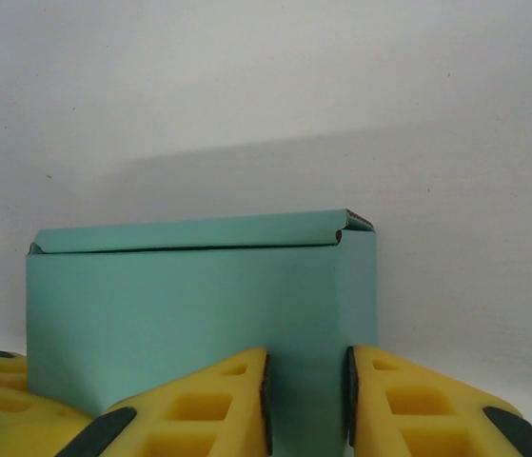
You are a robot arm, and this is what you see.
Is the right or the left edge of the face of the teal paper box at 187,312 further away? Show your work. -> Normal (right, down, forward): [-0.46, -0.05, -0.89]
Result: left
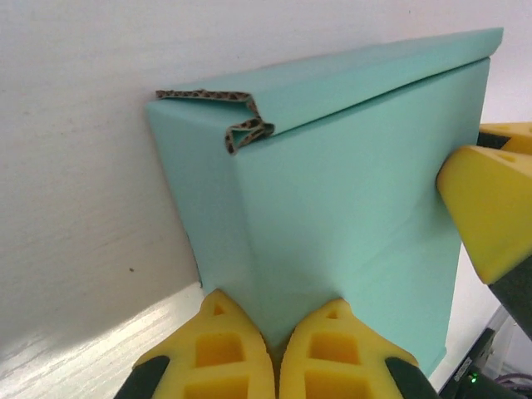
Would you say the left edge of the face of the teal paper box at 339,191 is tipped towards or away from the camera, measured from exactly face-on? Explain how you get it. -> Normal (right, down, forward): [0.60, 0.29, -0.75]
Result: towards
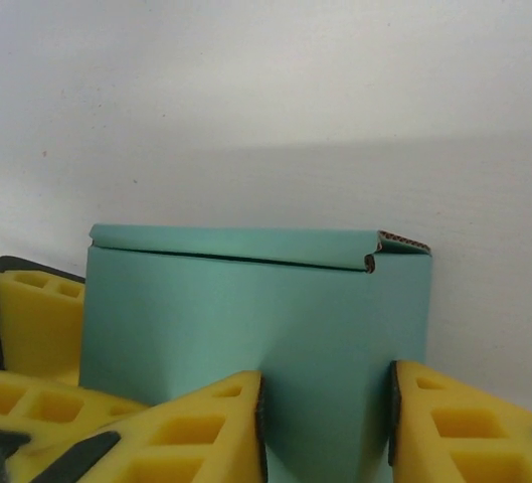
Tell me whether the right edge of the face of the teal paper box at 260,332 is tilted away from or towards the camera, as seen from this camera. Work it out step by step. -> Normal (right, down, forward): [-0.59, -0.06, -0.81]
Result: towards
